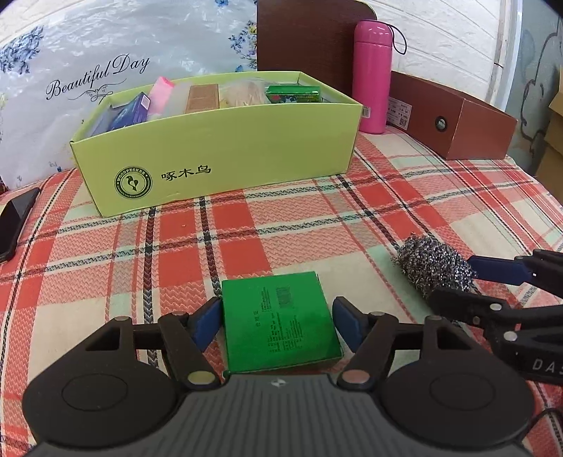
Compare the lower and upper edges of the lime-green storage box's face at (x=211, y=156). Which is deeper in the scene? Lower
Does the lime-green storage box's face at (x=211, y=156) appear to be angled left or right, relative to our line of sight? Right
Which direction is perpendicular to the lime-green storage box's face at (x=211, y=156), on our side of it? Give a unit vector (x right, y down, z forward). [0.34, 0.69, -0.64]
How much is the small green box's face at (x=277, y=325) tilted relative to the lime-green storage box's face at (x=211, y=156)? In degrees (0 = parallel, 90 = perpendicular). 90 degrees
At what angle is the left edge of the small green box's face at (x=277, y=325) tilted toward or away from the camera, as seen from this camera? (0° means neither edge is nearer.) 3 degrees toward
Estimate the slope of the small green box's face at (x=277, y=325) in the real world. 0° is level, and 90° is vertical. 2 degrees
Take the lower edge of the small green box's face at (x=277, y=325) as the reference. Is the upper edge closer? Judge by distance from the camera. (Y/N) N
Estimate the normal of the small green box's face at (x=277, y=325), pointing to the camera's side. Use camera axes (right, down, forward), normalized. [0.07, -0.69, -0.72]
